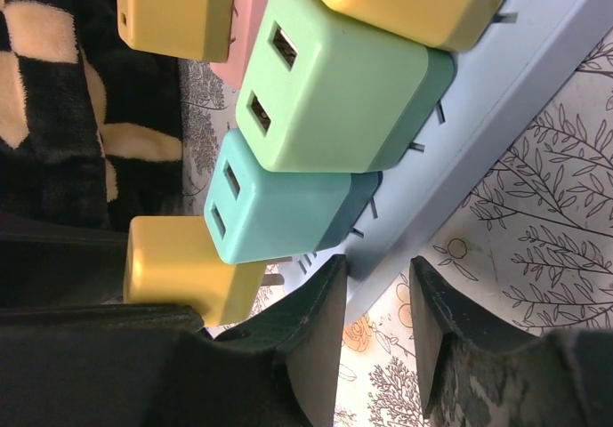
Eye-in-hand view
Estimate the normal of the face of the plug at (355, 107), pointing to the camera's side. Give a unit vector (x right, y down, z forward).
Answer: (0.42, 0.72, -0.55)
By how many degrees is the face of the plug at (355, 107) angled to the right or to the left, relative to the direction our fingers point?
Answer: Right by 31 deg
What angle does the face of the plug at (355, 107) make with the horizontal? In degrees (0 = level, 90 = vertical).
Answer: 88 deg
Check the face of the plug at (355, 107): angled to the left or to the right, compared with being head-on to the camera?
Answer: Right
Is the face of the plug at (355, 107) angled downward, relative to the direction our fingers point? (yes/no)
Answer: Yes
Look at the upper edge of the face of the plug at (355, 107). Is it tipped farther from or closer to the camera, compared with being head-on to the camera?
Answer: Closer
